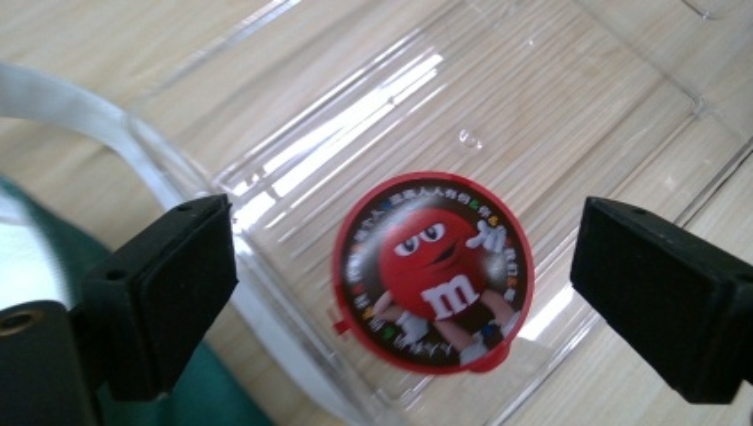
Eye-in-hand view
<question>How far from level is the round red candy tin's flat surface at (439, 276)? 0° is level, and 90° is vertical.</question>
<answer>3°</answer>
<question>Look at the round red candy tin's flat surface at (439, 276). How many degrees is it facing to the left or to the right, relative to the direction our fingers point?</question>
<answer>0°</answer>
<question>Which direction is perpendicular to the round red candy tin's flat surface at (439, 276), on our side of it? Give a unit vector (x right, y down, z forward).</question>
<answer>[-0.01, -0.22, -0.97]</answer>
